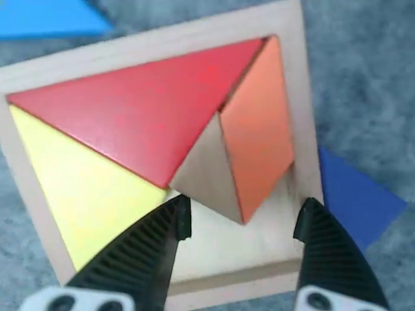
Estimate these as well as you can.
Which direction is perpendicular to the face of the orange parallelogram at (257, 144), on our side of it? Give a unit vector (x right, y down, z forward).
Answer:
(0.02, 0.23, -0.97)
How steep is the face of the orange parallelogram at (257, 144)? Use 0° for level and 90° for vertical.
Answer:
3 deg
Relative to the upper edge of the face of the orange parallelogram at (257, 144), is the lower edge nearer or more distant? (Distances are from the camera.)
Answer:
More distant
